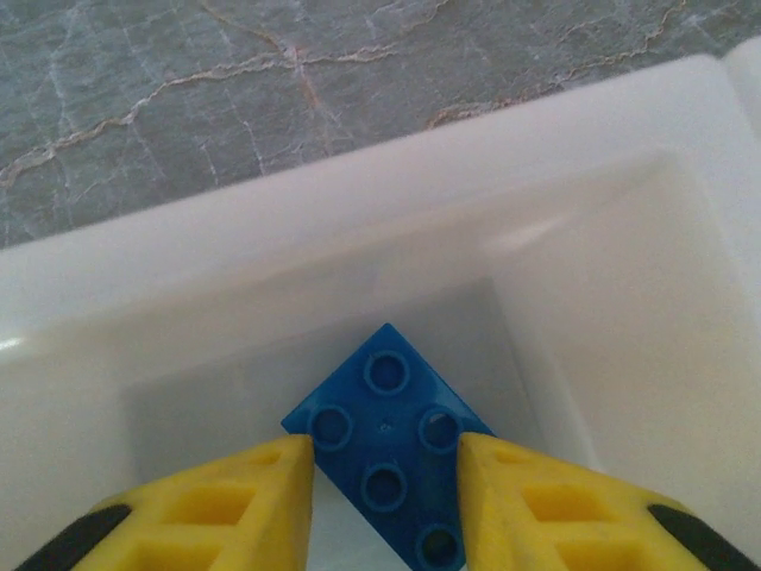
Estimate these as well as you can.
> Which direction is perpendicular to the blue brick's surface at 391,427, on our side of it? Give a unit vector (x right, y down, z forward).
(0.04, -0.29, -0.96)
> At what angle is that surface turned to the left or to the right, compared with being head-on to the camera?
right by 4 degrees
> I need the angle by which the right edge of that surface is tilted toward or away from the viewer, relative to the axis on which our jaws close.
away by 3 degrees
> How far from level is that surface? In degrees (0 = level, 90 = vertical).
6 degrees
